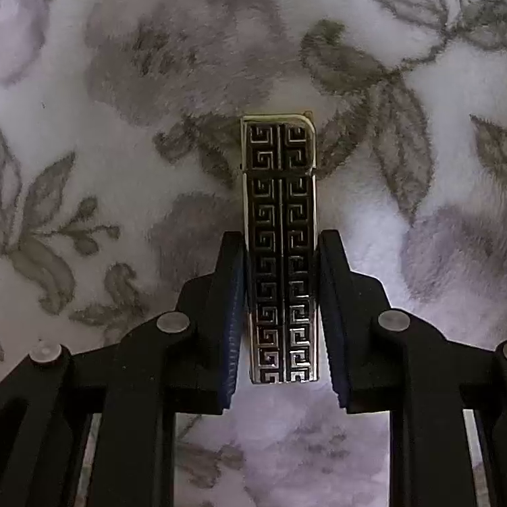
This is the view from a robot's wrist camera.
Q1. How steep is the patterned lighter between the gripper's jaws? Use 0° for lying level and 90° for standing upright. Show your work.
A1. Ends: upper column 277, row 114; lower column 285, row 384
Axis, lower to upper (right, down, forward): [-0.04, -0.97, -0.23]
Up: [-0.16, 0.20, -0.97]
Result: 2°

